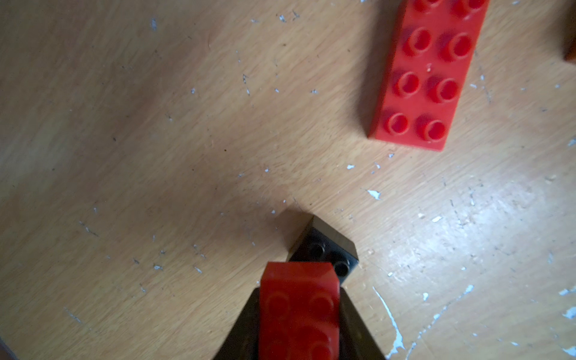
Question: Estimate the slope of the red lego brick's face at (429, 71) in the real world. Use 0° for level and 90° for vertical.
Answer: 4°

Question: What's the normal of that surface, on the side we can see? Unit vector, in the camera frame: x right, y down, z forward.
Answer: x=-0.22, y=0.16, z=-0.96

